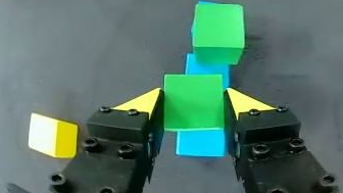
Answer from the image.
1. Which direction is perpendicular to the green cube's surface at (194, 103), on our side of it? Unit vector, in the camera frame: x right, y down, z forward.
[-0.11, -0.19, -0.98]
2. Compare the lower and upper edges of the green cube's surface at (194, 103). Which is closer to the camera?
the lower edge
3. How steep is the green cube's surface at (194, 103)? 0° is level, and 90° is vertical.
3°
